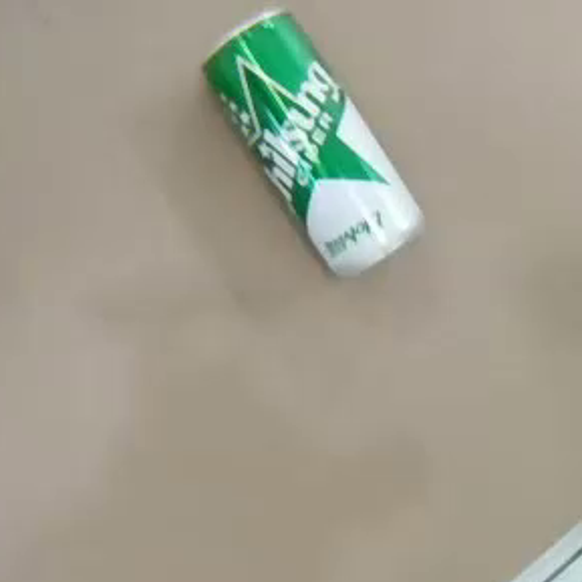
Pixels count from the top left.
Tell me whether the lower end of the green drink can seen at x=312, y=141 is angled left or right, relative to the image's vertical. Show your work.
Ends: lower x=386, y=256; upper x=238, y=27
Result: Right

